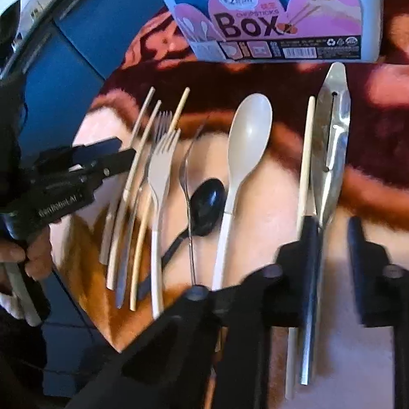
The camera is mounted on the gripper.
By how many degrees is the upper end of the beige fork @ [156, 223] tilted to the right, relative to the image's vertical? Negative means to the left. 2
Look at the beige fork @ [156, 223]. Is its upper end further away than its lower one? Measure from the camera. Yes.
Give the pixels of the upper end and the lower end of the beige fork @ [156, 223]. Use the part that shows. [168, 126] and [160, 319]
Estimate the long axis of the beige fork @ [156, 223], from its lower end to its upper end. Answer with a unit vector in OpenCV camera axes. (0.05, -0.98, 0.21)
